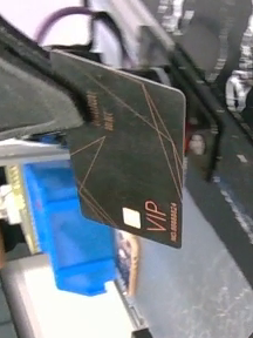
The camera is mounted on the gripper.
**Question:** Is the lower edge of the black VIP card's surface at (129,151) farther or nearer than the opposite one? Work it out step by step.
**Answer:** Normal (right, down, forward): [-0.47, 0.54, -0.70]
Result: Farther.

